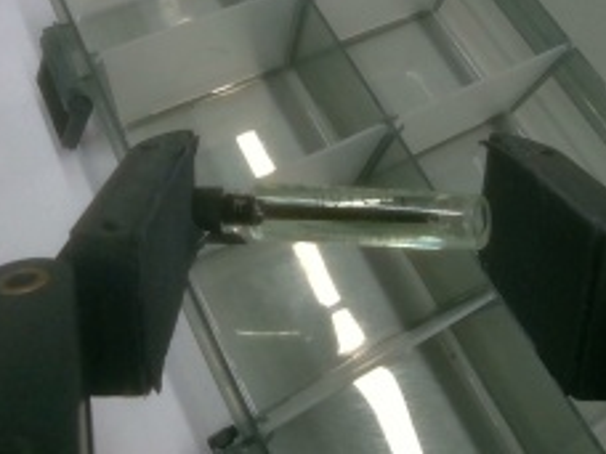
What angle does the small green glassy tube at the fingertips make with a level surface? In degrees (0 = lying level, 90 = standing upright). 10°
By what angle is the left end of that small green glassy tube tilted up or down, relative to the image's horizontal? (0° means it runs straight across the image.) up by 2°
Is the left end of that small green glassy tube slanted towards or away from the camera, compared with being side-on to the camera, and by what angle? 0°
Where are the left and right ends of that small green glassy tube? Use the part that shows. 194,213 and 487,221
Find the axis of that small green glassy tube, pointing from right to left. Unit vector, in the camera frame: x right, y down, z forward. x=-1.00, y=-0.03, z=0.06
